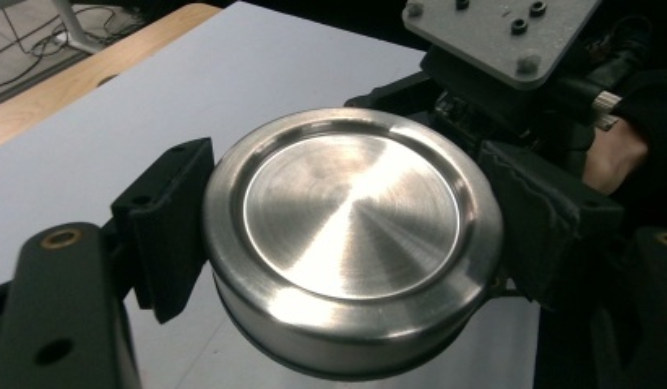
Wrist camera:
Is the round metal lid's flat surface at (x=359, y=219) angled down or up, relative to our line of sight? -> up
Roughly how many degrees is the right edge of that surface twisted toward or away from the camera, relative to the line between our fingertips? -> 0 degrees
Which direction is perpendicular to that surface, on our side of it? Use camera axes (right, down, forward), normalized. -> x=0.02, y=-0.61, z=-0.79
